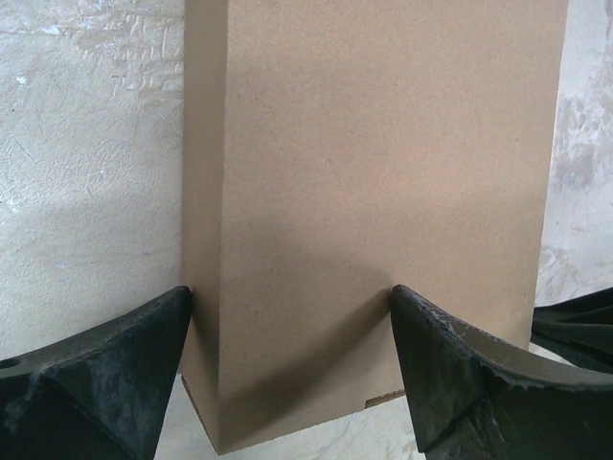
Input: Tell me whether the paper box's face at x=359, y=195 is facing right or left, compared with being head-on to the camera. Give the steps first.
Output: Normal (right, down, forward): (0.47, 0.12, -0.87)
Result: right
